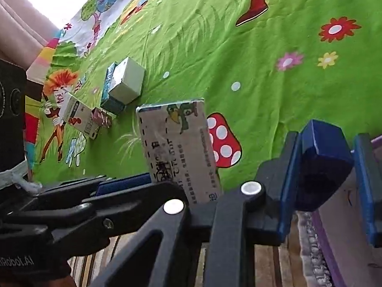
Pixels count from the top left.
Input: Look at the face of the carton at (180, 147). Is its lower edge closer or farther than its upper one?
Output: Farther.
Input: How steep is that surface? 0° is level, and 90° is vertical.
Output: 54°.
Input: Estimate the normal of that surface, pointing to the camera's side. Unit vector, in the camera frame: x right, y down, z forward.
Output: x=0.03, y=0.16, z=-0.99
